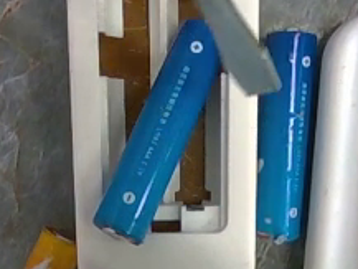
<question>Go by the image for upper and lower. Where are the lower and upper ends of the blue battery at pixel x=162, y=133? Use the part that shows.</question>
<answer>x=115, y=236 and x=211, y=25</answer>
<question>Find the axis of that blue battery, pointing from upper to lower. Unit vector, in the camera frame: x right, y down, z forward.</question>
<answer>(-0.41, 0.89, -0.18)</answer>
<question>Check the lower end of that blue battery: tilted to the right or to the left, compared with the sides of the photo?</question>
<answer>to the left</answer>
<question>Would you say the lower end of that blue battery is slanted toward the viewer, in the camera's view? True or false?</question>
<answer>true</answer>
